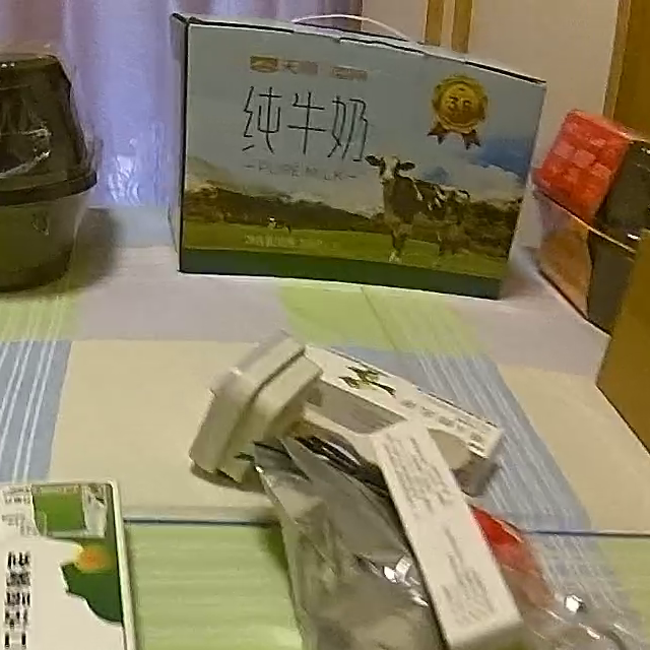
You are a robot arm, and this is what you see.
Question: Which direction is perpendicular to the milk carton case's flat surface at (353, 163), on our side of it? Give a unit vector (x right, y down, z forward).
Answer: (0.24, 0.45, -0.86)

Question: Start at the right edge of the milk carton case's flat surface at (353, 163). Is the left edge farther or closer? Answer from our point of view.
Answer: closer

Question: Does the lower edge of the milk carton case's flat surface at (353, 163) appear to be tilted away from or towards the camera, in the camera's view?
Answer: away

